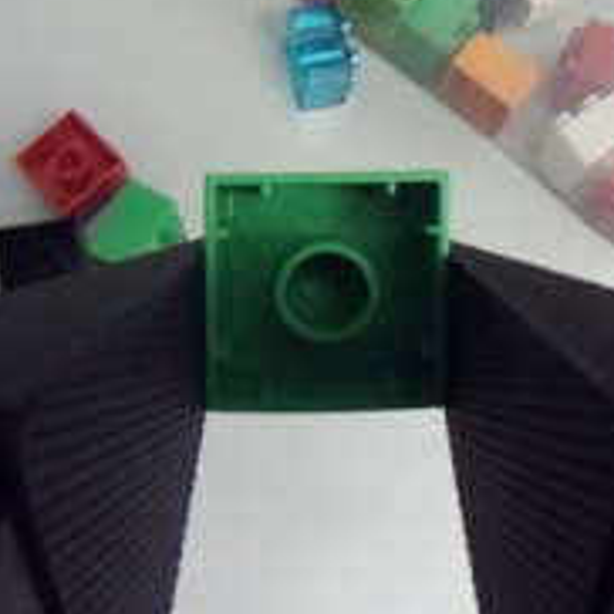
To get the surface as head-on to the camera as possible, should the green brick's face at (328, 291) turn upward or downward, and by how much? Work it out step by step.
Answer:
Normal (right, down, forward): (-0.01, 0.11, -0.99)
Result: turn it 5° up
